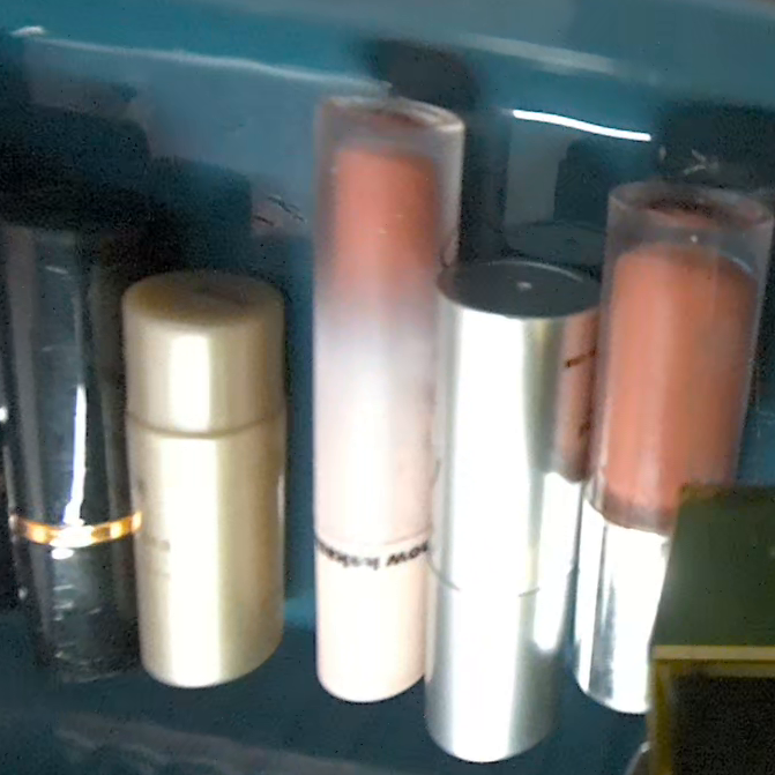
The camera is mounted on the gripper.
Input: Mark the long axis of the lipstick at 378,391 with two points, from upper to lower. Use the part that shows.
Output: 388,96 and 369,701
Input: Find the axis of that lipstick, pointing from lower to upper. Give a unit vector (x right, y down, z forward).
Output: [0.02, -0.90, -0.43]
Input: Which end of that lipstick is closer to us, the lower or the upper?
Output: the upper end
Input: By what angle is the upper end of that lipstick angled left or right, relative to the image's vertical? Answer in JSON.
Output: {"direction": "right", "degrees": 2}
